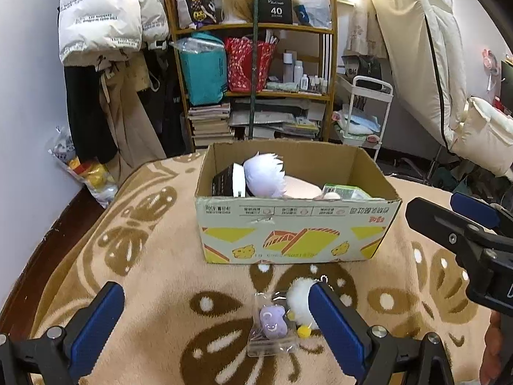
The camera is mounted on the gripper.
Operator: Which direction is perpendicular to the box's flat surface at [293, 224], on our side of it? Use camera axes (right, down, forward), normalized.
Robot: [0.05, 0.62, -0.79]
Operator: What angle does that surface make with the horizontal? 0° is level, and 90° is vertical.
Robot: 85°
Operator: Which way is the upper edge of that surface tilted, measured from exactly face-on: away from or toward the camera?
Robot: Toward the camera
